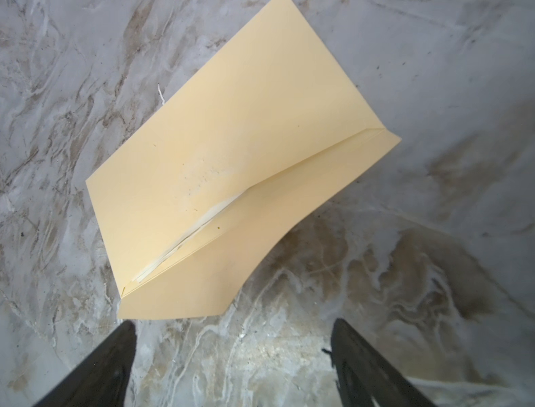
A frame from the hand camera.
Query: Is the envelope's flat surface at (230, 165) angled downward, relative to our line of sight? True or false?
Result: False
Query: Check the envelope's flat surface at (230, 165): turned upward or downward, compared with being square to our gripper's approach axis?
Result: Upward
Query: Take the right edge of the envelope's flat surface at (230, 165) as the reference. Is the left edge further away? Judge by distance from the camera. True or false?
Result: True
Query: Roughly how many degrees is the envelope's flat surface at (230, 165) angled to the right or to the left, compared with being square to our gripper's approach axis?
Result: 29° to the left
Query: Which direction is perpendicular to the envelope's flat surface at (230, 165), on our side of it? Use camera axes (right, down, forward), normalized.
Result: [-0.28, -0.08, -0.96]
